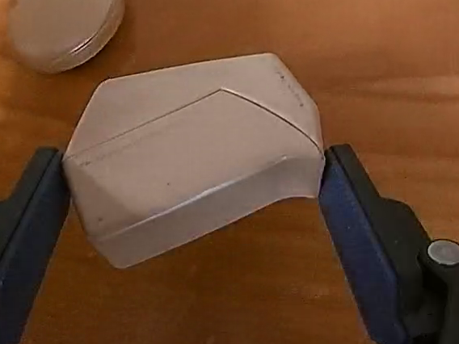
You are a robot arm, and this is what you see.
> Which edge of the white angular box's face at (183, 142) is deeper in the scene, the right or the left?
Left
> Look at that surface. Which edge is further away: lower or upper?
Upper
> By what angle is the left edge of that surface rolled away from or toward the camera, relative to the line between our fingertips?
Away by 12 degrees
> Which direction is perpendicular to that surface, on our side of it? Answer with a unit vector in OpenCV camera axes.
(-0.15, -0.45, -0.88)
